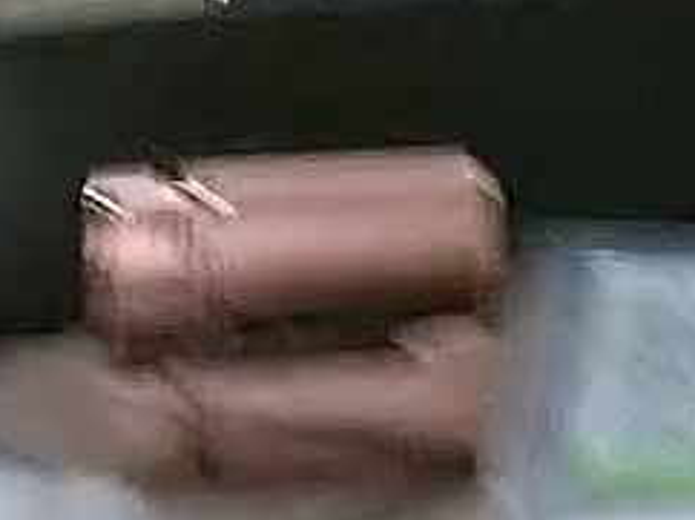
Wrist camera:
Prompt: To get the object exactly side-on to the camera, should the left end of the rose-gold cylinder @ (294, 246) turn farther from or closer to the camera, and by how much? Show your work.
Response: Ends: left (83, 271); right (505, 225)
Axis, right to left (right, down, forward): x=-0.99, y=0.10, z=-0.05
Result: Turn it farther from the camera by 1°

